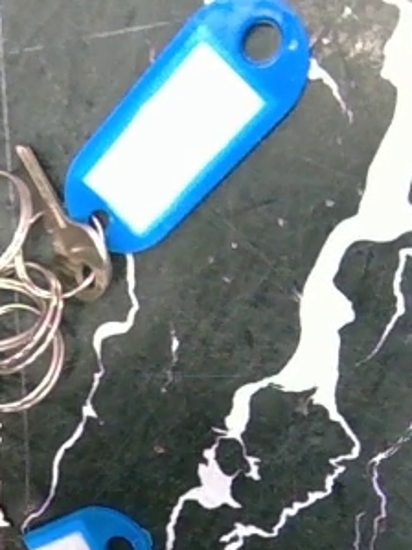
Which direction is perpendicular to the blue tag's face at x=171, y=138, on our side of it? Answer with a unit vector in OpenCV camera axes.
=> x=-0.13, y=0.19, z=-0.97
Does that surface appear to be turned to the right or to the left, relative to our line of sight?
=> to the left
